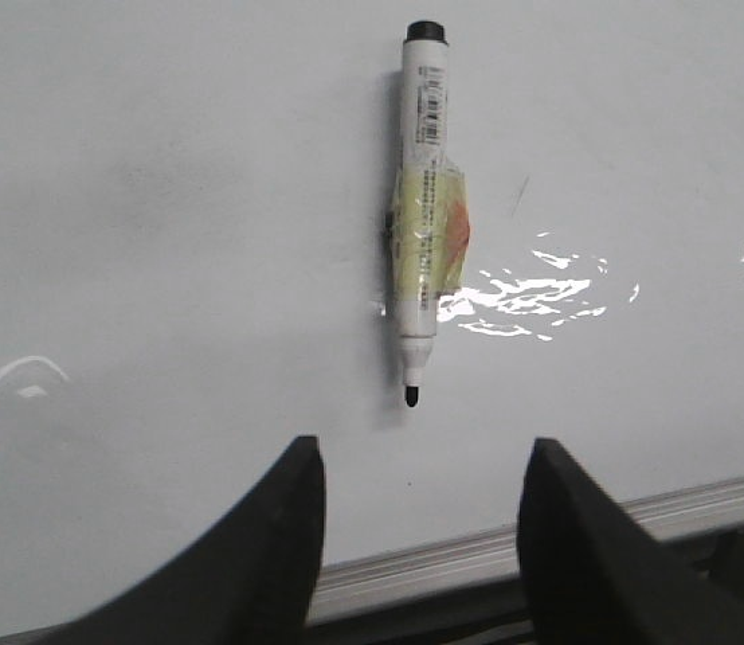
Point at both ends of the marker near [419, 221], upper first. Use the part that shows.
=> [426, 21] and [413, 406]
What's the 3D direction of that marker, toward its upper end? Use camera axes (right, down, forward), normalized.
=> (0.03, -1.00, -0.08)
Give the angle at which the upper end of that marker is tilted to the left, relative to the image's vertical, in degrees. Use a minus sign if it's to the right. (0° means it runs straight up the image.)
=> -2
